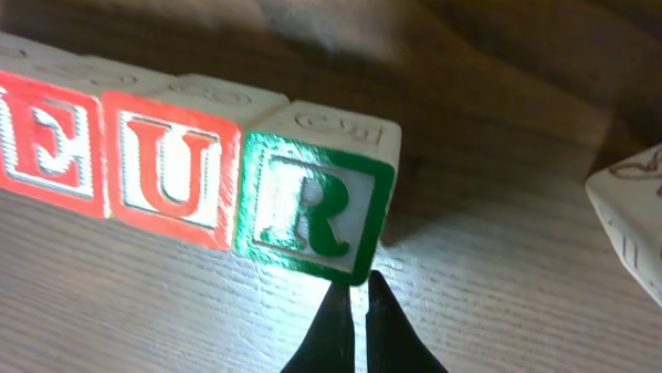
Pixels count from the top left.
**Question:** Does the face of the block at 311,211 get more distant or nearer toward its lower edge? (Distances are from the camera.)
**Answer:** more distant

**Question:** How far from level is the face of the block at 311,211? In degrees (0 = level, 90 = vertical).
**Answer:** 3°

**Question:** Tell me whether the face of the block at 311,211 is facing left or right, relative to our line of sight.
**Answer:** left

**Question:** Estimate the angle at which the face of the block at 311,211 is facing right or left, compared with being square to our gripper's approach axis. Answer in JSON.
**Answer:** {"direction": "left", "degrees": 8}

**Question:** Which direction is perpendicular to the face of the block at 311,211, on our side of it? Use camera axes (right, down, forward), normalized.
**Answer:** [-0.20, 0.35, -0.92]

